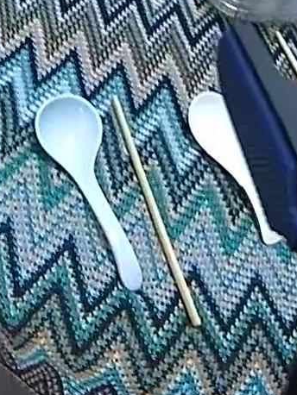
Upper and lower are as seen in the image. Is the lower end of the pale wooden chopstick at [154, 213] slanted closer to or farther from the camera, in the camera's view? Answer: closer
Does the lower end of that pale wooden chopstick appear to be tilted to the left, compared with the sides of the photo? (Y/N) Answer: N
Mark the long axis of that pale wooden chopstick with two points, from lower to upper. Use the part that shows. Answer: [197, 327] and [113, 97]
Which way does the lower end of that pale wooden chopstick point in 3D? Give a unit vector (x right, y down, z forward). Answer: [0.31, 0.88, -0.35]
